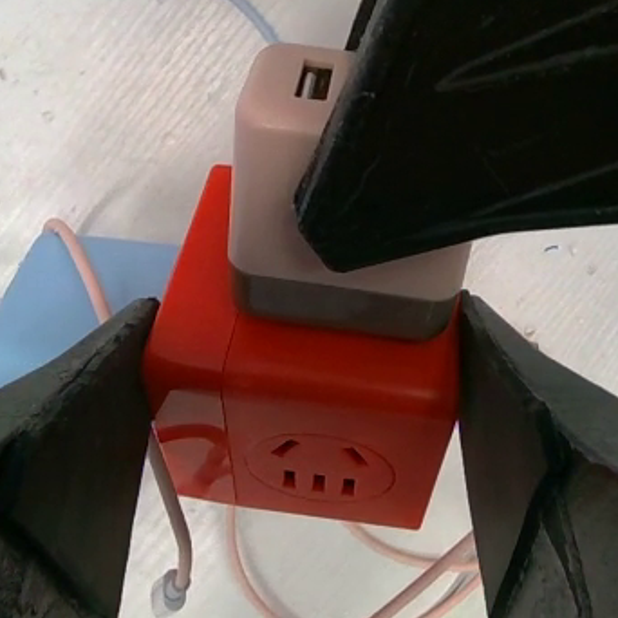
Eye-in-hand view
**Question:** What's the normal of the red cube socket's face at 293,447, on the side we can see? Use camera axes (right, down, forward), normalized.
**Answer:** [-0.17, 0.76, -0.63]

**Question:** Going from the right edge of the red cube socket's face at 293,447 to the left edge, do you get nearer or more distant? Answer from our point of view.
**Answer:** more distant

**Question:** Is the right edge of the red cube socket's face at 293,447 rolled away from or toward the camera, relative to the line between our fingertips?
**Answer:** toward the camera

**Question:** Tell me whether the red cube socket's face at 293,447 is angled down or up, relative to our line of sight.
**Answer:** down

